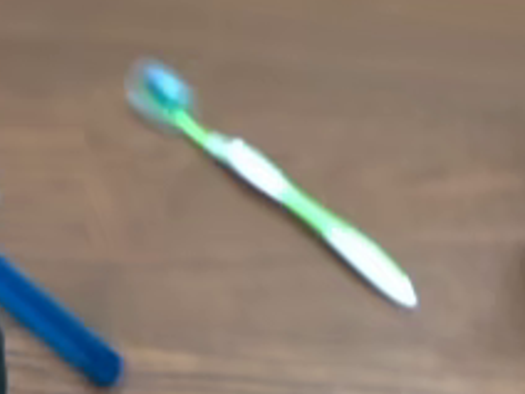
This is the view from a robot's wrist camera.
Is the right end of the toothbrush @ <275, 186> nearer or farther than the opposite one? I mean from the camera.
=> nearer
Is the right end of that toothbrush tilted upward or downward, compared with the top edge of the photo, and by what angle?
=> 37 degrees downward
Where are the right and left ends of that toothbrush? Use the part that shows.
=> <421, 297> and <127, 74>
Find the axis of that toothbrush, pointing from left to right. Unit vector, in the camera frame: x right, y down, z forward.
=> [0.66, 0.51, -0.55]
